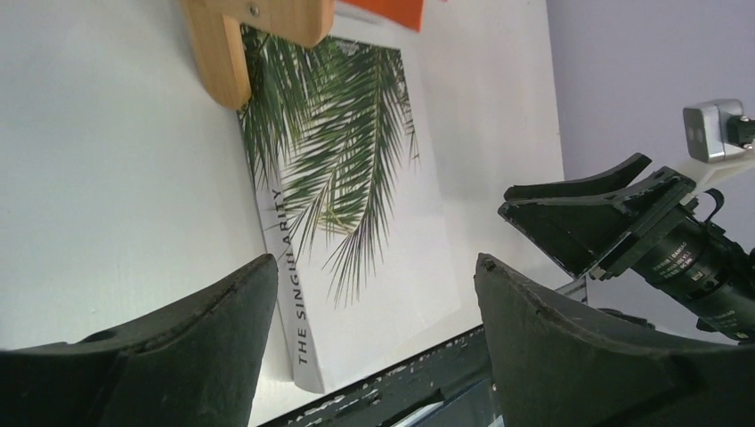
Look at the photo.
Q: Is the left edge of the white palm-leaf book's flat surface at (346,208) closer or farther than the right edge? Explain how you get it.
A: Normal (right, down, forward): [0.71, -0.08, -0.70]
Result: closer
